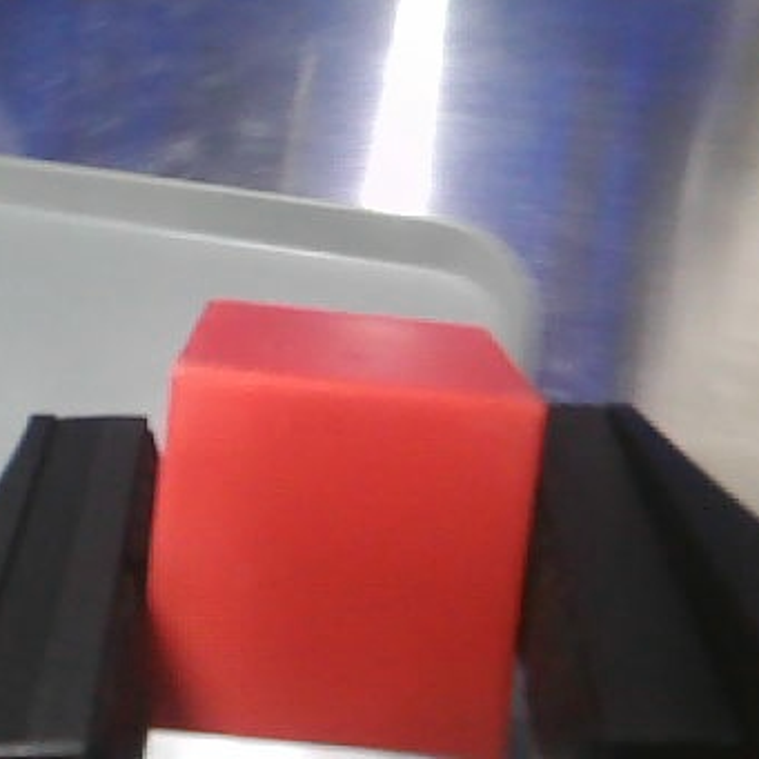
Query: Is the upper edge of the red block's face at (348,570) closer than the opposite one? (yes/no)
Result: Yes
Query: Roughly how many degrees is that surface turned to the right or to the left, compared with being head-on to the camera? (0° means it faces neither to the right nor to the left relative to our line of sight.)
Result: 3 degrees to the right
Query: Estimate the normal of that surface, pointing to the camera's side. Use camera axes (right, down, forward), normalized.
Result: x=0.08, y=0.26, z=-0.96
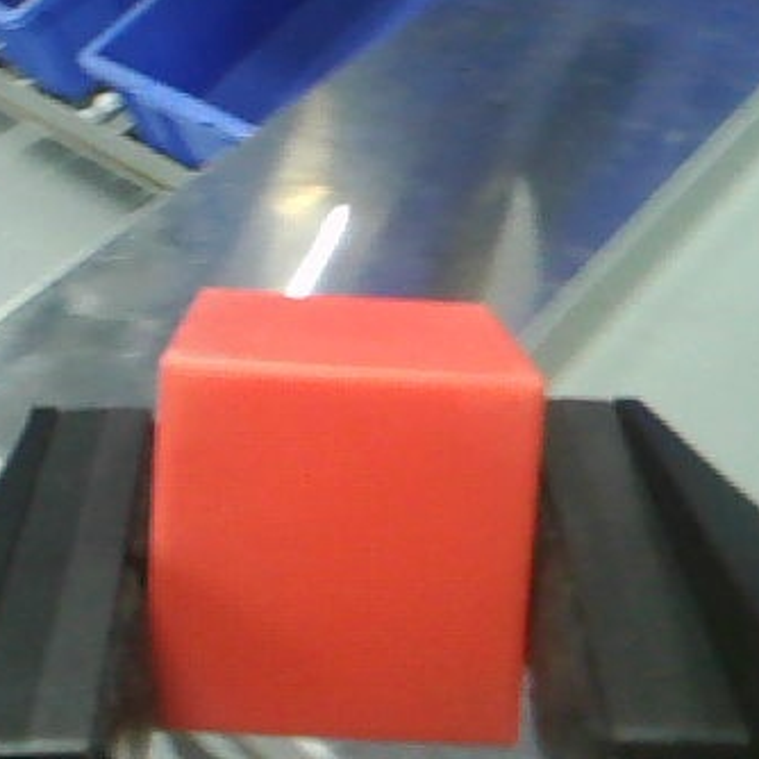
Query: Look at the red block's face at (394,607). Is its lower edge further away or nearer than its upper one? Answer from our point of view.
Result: Further away
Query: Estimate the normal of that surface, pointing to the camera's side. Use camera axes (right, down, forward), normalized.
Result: x=0.10, y=0.44, z=-0.89
